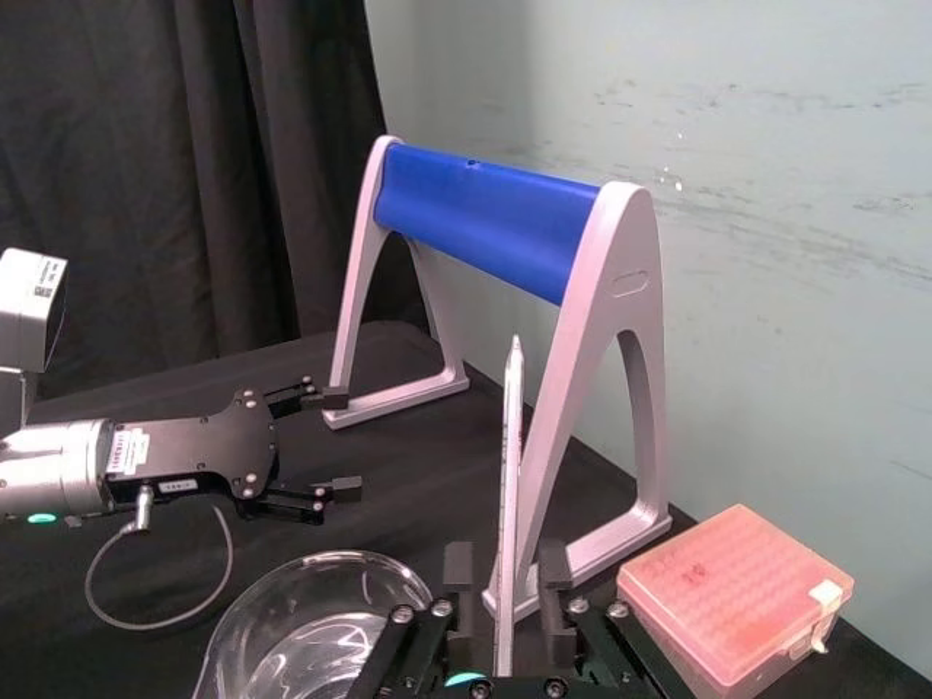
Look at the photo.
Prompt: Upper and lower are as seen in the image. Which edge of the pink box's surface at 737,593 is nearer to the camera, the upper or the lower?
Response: Lower

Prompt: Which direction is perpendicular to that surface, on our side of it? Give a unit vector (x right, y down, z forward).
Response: (-0.02, -0.89, -0.45)

